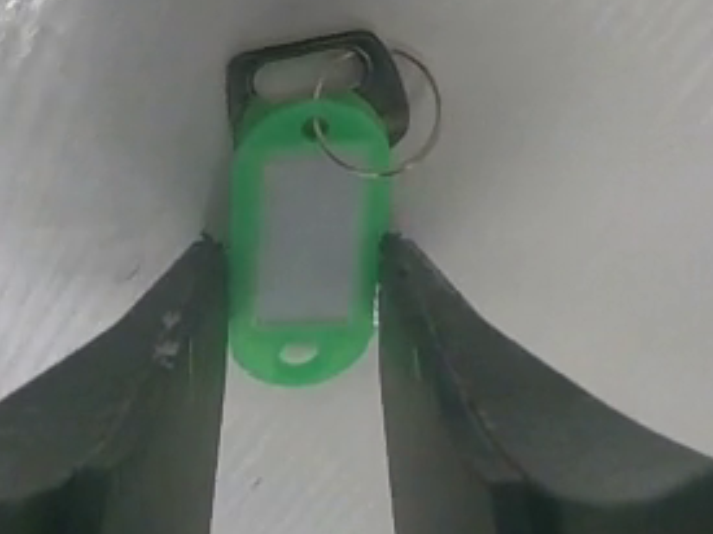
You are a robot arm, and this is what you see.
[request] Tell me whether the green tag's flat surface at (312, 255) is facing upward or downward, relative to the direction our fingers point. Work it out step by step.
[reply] Normal (right, down, forward): x=0.16, y=0.49, z=-0.85
Fingers: x=-0.03, y=-0.85, z=0.53
Result: up
